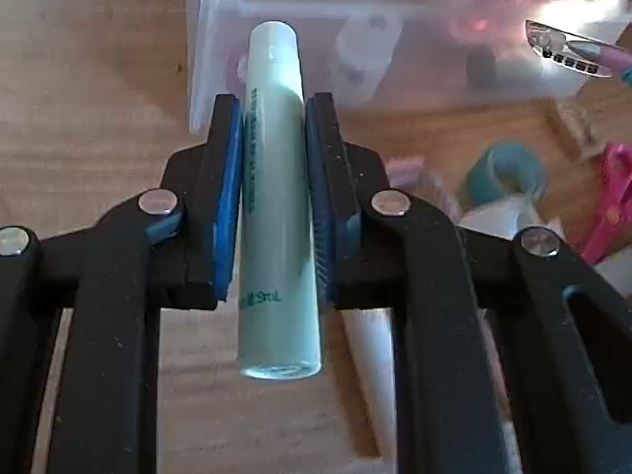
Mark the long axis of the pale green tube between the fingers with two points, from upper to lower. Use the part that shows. <273, 22> and <278, 379>
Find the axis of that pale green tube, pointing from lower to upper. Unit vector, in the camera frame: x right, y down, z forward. (-0.06, -0.89, 0.45)
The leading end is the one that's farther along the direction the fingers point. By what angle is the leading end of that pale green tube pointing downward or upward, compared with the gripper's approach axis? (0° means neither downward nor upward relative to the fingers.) upward by 18 degrees
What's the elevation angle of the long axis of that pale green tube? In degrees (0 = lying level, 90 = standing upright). 3 degrees
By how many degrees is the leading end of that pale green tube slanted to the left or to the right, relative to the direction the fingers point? 0 degrees
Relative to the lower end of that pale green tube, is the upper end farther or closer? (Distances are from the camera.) farther
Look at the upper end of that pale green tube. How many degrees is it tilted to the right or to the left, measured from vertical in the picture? to the left by 1 degree
